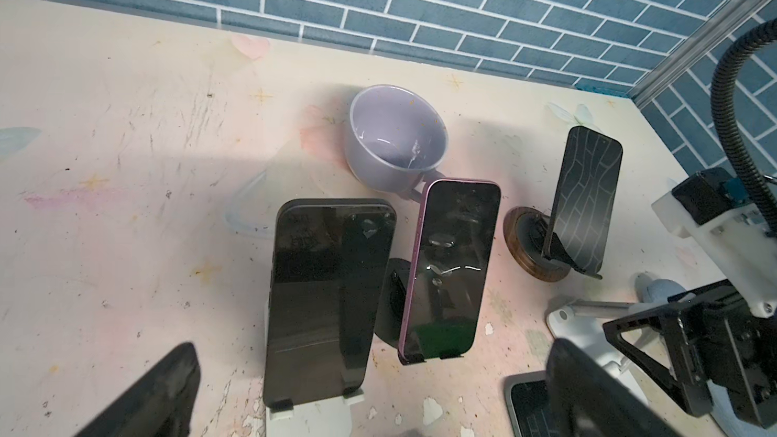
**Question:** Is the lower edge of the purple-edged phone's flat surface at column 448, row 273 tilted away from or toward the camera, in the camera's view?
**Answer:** away

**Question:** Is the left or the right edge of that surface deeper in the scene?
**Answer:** the right edge

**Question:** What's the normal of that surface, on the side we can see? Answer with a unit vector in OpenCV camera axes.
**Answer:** x=0.37, y=0.34, z=-0.86

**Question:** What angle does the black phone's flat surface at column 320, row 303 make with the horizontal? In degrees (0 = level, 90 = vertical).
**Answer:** 58°

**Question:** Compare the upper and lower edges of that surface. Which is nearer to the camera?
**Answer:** the upper edge

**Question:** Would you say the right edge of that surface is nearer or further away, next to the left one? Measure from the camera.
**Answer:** further away

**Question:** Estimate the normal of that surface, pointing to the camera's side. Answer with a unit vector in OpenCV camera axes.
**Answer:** x=0.35, y=0.51, z=-0.79

